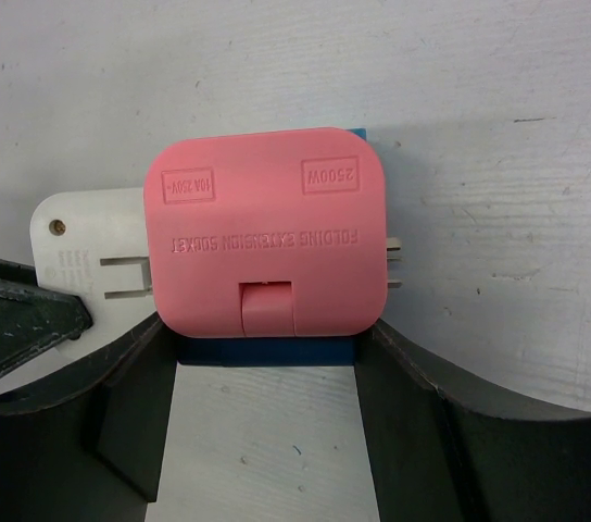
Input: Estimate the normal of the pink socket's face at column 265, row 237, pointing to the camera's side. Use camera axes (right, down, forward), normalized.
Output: [-0.08, 0.12, -0.99]
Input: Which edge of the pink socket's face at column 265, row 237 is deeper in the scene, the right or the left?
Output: left
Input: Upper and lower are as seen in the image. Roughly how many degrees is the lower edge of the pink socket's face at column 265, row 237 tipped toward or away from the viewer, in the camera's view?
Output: 4° away
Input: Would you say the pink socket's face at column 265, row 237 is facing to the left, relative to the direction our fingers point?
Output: yes
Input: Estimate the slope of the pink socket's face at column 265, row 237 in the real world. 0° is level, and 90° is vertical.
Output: 22°
